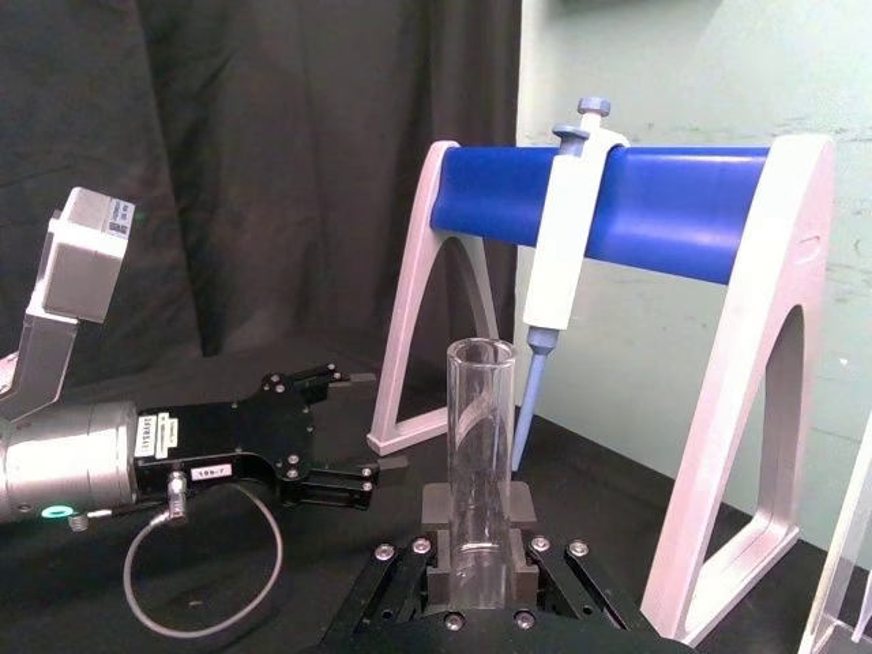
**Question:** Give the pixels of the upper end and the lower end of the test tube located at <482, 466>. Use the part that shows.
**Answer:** <484, 338> and <479, 610>

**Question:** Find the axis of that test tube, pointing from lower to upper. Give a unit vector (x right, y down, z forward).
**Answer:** x=-0.01, y=-0.96, z=-0.26

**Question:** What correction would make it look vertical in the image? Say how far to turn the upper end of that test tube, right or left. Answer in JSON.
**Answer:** {"turn": "left", "degrees": 1}

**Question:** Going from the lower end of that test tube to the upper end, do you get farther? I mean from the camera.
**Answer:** no

